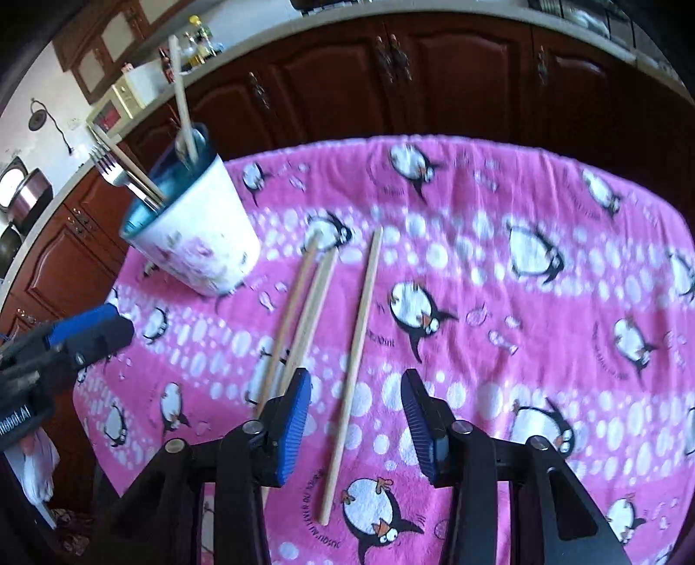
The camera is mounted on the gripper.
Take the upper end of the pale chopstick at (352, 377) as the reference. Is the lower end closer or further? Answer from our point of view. closer
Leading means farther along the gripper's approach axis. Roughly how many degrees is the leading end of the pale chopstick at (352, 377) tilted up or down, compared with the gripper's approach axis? up by 47 degrees
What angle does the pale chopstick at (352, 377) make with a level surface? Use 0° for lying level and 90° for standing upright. 1 degree
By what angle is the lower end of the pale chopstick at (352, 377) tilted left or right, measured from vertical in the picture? left by 11 degrees
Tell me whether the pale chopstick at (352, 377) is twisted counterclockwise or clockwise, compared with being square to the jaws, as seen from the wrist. clockwise
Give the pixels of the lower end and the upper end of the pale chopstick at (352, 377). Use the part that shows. (322, 525) and (378, 226)
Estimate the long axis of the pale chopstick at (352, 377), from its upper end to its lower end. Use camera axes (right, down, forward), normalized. x=-0.18, y=0.81, z=-0.55
